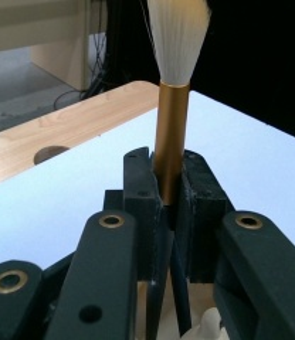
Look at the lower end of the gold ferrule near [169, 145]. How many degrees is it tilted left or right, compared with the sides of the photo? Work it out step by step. Ends: lower [166, 204]; upper [173, 83]
Result: left by 4 degrees
